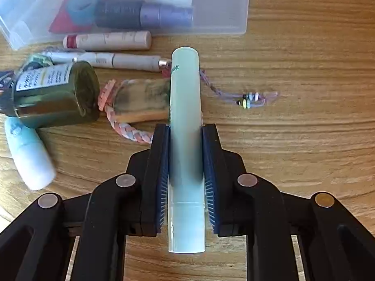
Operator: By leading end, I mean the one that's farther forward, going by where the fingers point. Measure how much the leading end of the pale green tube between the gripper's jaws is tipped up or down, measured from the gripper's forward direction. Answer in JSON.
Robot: {"direction": "up", "degrees": 42}
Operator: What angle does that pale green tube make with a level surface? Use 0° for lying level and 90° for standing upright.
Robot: 10 degrees.
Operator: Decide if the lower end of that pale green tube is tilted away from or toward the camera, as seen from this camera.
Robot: Toward.
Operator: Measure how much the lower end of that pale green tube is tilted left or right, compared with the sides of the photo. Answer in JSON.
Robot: {"direction": "none", "degrees": 0}
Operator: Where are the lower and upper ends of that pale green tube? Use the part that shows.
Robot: (186, 253) and (185, 47)
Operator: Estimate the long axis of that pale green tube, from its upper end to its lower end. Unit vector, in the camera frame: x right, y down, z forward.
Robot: x=0.01, y=0.96, z=-0.29
